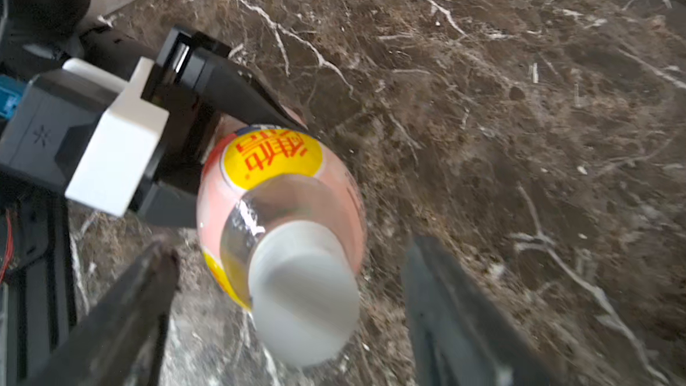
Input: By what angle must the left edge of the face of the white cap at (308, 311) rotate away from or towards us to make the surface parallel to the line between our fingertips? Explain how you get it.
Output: Normal (right, down, forward): [0.16, 0.24, -0.96]
Line between the fingertips: [0.99, -0.01, 0.12]
Result: turn it away from us by 2°
